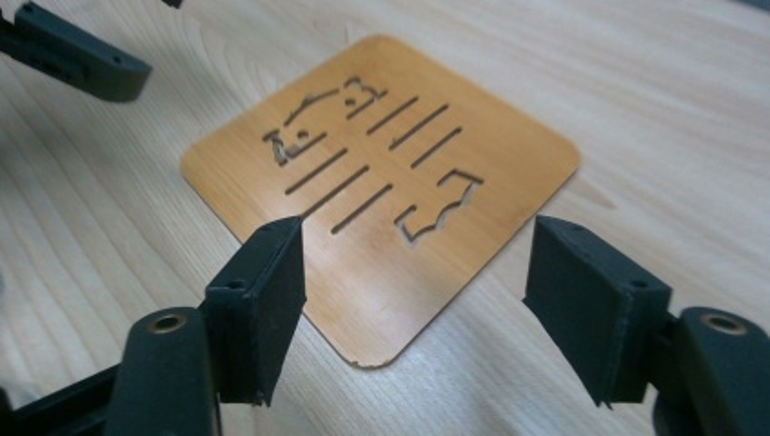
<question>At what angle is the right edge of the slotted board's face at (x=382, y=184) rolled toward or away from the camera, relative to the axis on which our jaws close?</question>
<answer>toward by 3 degrees</answer>
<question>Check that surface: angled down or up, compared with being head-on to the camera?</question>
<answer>up</answer>
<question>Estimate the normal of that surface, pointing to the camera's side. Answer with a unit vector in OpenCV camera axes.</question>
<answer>[-0.04, -0.52, -0.85]</answer>
